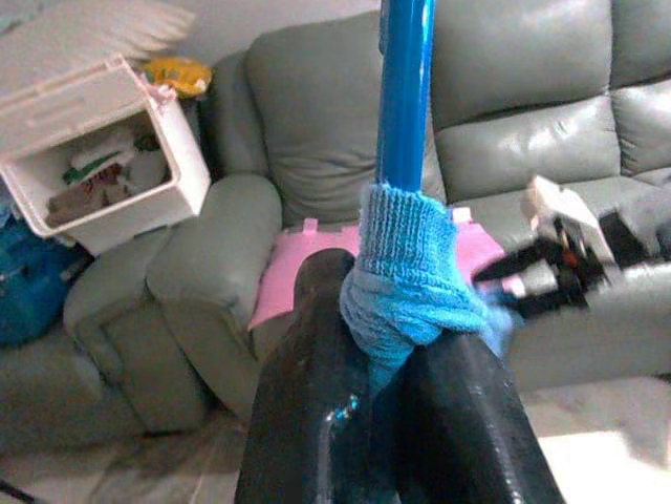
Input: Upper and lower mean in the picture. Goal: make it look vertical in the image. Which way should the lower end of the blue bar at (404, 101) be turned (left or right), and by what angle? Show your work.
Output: Ends: lower (399, 190); upper (410, 0)
Result: turn it right by 3 degrees
